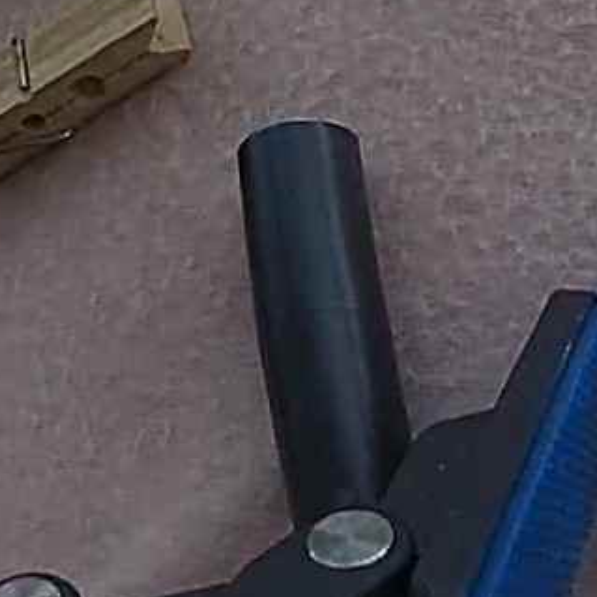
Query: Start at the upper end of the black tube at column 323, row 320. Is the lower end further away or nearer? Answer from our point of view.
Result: nearer
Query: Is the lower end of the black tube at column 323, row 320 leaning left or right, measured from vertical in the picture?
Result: right
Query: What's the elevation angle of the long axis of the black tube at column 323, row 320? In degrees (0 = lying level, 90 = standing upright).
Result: 0°
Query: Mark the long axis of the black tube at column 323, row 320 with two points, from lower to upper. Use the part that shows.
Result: column 359, row 518 and column 298, row 121
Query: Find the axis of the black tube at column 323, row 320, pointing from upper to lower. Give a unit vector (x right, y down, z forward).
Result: (0.12, 0.95, -0.30)
